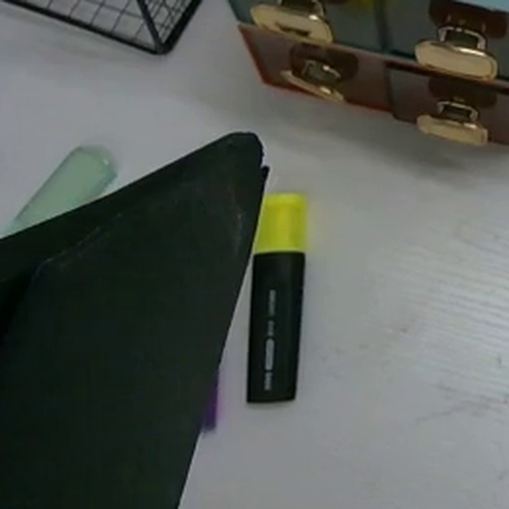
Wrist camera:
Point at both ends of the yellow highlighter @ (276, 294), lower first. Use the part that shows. (268, 401) and (284, 194)
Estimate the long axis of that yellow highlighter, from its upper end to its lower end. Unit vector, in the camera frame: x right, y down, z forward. x=-0.05, y=0.98, z=-0.21
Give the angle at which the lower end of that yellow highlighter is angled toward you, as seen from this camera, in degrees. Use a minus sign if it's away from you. 10
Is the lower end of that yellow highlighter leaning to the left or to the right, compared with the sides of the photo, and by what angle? 4° left
